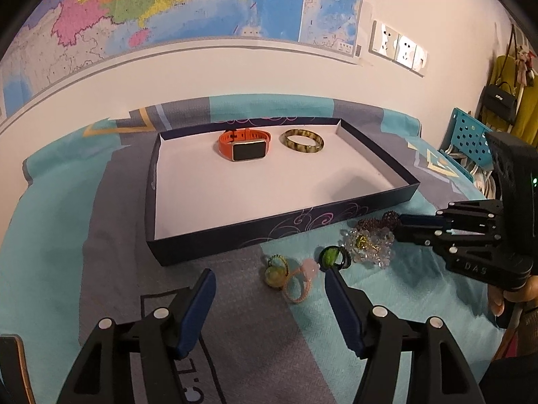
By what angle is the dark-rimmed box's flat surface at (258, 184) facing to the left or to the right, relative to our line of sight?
6 deg to the right
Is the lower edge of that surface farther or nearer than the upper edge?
nearer
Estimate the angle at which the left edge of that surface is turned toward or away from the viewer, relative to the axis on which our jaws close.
5 deg toward the viewer
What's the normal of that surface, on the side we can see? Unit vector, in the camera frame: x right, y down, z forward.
x=0.10, y=-0.72, z=-0.69
